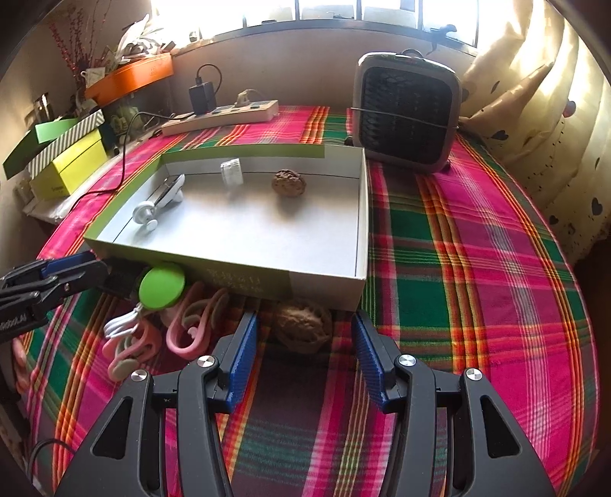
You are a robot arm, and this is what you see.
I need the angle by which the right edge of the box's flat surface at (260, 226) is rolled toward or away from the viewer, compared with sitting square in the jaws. 3 degrees toward the viewer.
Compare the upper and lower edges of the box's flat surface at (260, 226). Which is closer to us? The lower edge.
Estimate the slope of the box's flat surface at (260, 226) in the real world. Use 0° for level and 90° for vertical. 1 degree.
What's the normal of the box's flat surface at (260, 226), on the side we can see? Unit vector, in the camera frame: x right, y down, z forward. (-0.04, -0.65, -0.76)
